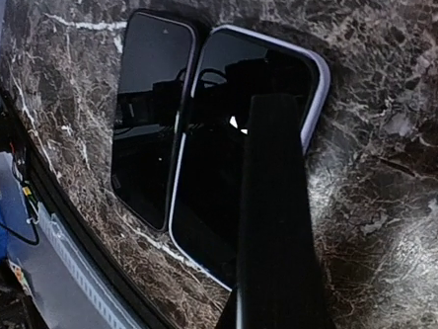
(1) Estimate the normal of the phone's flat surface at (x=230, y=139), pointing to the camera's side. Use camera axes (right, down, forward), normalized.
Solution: x=-0.66, y=0.21, z=-0.72
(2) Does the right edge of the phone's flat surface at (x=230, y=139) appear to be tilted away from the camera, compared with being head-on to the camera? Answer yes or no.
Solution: no
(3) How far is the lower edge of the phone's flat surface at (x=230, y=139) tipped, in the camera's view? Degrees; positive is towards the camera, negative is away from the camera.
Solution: -11
